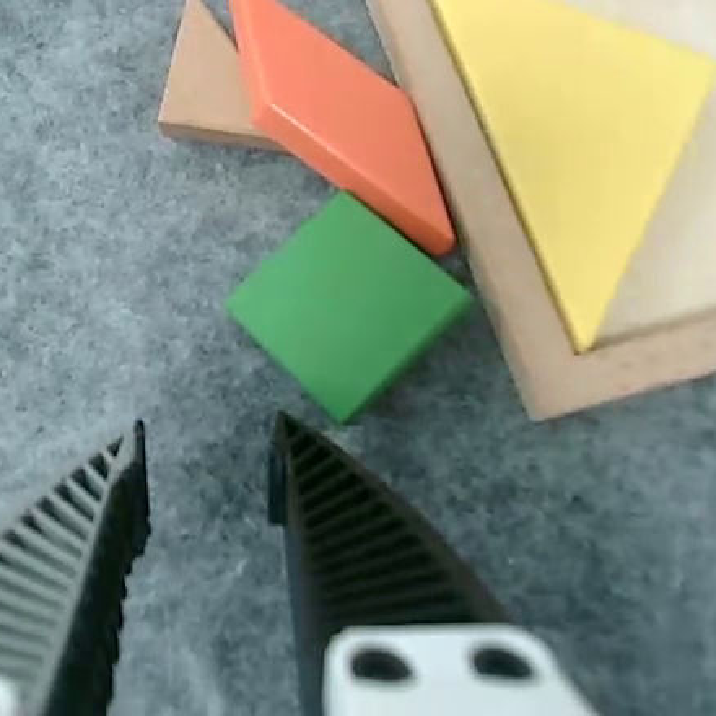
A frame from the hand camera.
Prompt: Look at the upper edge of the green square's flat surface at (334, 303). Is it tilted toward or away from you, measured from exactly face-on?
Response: Away

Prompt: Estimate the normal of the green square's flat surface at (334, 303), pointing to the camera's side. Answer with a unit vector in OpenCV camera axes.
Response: [0.10, -0.12, -0.99]

